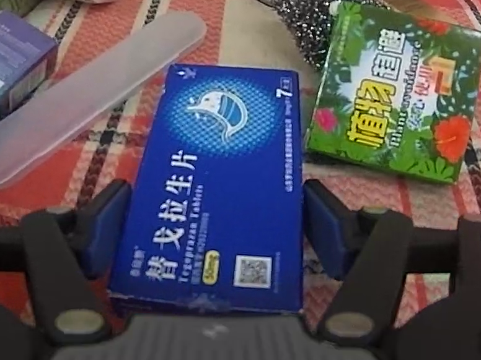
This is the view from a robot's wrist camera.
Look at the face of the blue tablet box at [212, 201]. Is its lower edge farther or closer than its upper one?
closer
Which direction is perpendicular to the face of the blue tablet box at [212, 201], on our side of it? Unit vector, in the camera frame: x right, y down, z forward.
x=0.05, y=-0.62, z=-0.78
